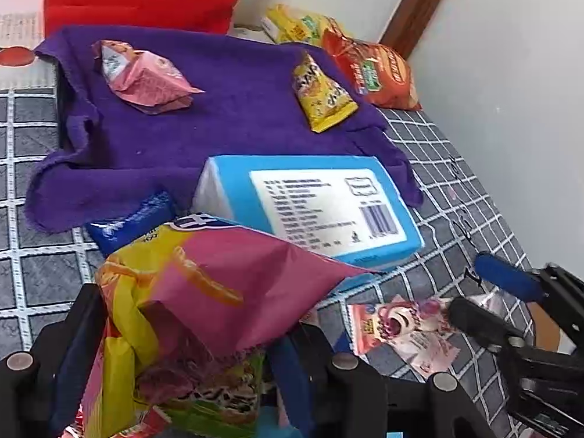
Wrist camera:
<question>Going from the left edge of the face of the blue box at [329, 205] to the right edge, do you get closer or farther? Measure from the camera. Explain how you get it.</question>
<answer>Normal (right, down, forward): [0.48, -0.52, -0.71]
Result: farther</answer>
